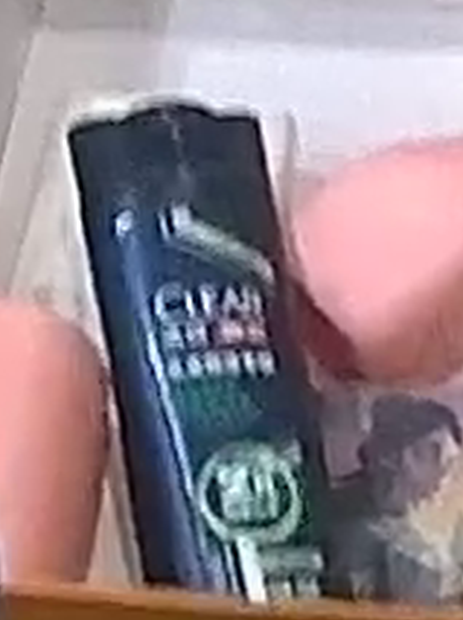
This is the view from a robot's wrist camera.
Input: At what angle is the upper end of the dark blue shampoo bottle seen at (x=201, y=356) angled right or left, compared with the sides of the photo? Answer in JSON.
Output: {"direction": "left", "degrees": 9}
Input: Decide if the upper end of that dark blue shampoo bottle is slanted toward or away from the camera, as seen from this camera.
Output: Away.
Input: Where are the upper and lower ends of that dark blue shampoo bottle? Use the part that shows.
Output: (x=163, y=101) and (x=244, y=609)
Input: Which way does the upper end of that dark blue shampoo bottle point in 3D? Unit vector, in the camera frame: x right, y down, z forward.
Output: x=-0.14, y=-0.87, z=0.48
